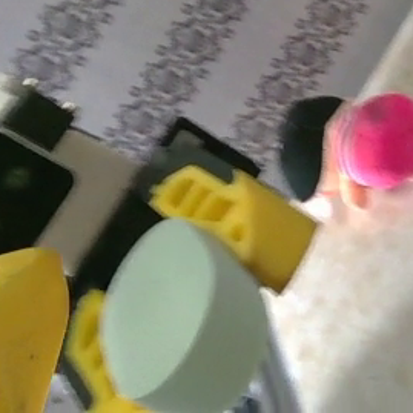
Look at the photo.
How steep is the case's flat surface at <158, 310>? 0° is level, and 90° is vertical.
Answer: 15 degrees
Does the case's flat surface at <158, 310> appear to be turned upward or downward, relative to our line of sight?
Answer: upward
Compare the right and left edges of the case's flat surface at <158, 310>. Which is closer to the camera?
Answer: the right edge
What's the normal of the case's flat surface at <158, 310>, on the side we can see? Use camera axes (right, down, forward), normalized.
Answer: [-0.72, -0.47, -0.51]
